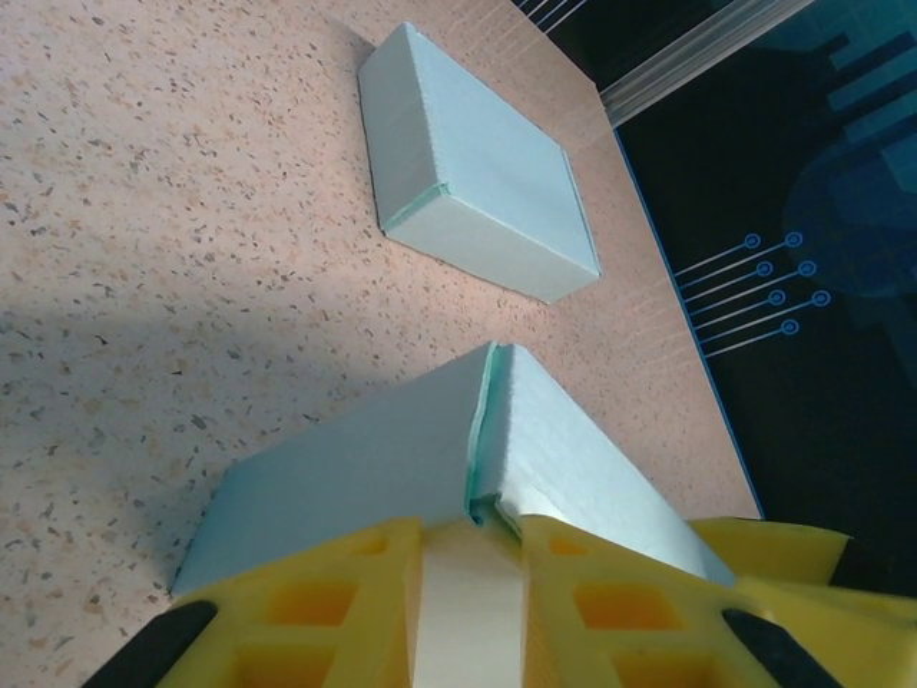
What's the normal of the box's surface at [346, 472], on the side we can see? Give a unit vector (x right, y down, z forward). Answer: (-0.64, -0.61, -0.46)
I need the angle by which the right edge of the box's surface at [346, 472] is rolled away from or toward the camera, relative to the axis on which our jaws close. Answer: 39 deg toward
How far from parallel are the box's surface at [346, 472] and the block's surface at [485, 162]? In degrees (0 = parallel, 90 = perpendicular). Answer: 90 deg
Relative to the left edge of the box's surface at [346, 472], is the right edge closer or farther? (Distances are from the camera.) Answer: Closer
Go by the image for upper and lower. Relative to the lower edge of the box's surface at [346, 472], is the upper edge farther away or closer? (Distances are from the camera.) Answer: Farther away
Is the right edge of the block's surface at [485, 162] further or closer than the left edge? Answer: Further
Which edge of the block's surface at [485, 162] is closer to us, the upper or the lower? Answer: Lower
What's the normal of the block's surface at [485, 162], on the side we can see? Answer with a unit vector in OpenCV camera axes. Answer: (0.74, -0.35, -0.58)
